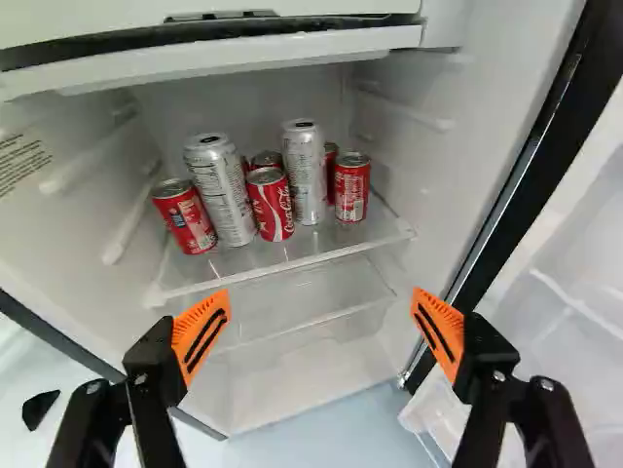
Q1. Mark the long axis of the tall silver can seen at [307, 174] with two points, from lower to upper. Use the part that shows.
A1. [313, 224] and [300, 119]

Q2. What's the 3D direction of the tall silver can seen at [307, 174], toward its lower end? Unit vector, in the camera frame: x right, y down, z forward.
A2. x=0.11, y=0.82, z=0.56

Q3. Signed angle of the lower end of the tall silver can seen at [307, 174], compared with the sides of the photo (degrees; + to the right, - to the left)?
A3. 7

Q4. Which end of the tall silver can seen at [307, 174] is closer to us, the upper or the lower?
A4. the upper end

